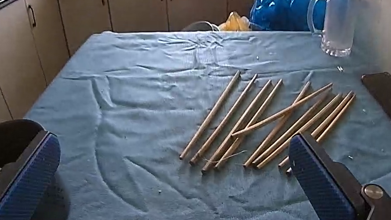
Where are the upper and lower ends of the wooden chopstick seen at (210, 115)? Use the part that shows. (239, 71) and (180, 159)
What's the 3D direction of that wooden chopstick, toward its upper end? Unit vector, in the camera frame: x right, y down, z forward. [0.43, -0.56, 0.71]
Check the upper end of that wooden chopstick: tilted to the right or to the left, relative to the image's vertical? right
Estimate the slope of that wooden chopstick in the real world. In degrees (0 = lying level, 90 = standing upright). 0 degrees
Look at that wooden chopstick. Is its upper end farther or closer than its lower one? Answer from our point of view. farther
